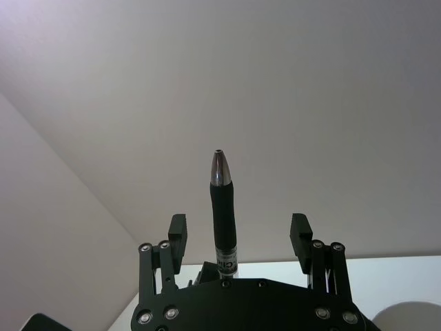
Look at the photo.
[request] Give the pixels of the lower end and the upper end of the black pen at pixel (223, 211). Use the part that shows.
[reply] (228, 277) and (219, 149)
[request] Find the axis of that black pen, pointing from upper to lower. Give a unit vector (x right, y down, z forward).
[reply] [0.07, 0.96, 0.26]
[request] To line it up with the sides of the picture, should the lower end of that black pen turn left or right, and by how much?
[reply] turn it left by 4°
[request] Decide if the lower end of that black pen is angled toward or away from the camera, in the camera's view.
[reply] away
